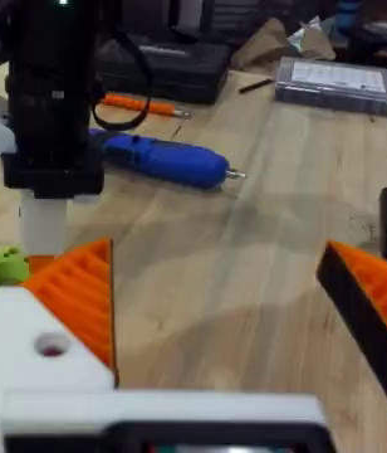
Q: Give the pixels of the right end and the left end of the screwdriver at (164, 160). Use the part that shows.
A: (243, 179) and (88, 142)
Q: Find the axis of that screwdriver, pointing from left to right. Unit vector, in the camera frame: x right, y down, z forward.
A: [0.94, 0.27, -0.20]
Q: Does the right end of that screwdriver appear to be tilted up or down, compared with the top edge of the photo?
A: Down
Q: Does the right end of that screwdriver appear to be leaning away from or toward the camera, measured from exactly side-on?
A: Toward
